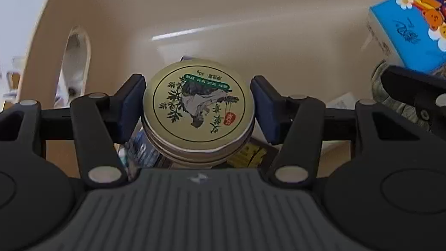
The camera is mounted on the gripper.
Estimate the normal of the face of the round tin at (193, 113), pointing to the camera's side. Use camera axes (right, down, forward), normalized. x=0.02, y=-0.40, z=-0.92
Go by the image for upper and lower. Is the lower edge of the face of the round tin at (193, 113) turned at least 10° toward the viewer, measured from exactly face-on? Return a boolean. true
